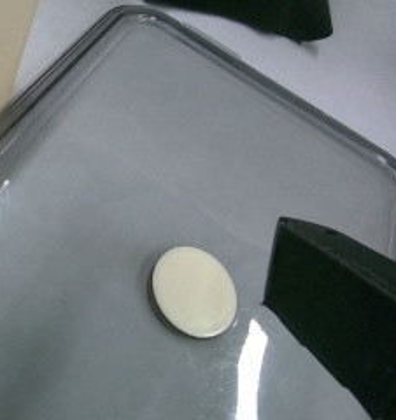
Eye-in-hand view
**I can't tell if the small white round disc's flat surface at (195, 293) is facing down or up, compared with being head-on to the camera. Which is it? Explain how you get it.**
Normal (right, down, forward): (0.53, -0.44, -0.73)
Result: up

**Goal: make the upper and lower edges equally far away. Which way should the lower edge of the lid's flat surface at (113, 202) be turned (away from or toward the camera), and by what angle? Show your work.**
Normal (right, down, forward): (0.53, -0.44, -0.72)
Result: turn it away from the camera by 30 deg

